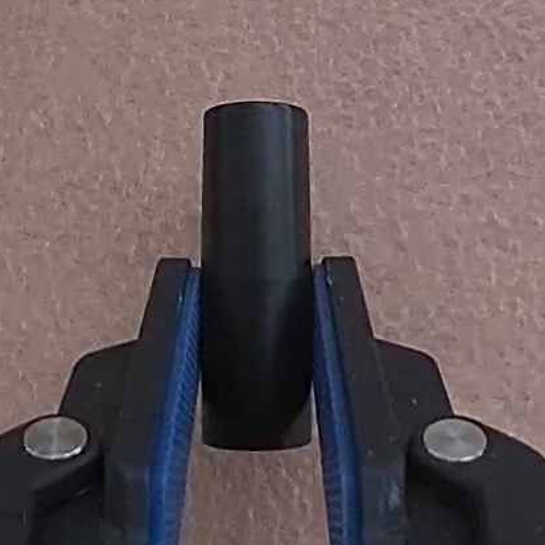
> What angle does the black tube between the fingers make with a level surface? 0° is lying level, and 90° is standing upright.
2°
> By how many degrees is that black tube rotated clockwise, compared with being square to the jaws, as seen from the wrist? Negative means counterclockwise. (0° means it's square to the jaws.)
-1
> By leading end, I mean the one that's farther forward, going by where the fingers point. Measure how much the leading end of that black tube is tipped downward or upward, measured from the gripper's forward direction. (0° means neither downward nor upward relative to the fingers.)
upward by 56°
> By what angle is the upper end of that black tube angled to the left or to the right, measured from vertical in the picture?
to the left by 1°
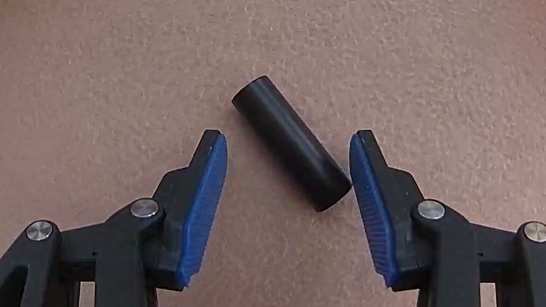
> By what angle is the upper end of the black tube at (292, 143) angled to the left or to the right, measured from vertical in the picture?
to the left by 38°
